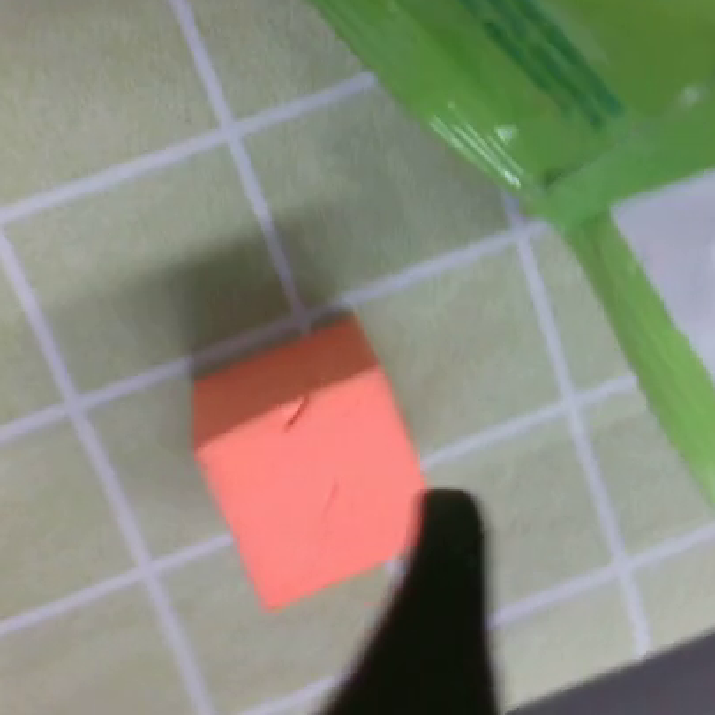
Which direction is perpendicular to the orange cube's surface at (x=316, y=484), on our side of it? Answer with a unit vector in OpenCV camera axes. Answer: [0.16, 0.36, -0.92]
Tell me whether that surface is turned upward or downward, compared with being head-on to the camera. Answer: down
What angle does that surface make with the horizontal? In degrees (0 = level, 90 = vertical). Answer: 2°
